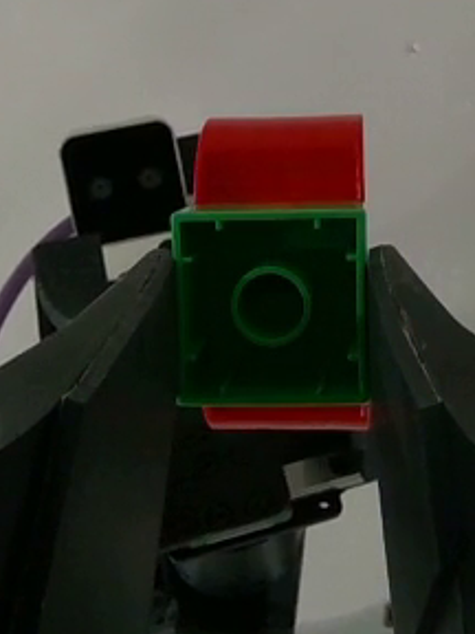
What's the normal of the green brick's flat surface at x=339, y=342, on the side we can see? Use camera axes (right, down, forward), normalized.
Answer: [-0.16, 0.20, -0.97]
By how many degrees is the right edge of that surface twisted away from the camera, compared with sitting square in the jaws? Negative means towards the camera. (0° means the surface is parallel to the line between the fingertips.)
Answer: -4
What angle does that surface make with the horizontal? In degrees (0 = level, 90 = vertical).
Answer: 90 degrees
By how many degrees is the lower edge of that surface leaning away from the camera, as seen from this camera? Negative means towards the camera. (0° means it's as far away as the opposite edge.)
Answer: 13
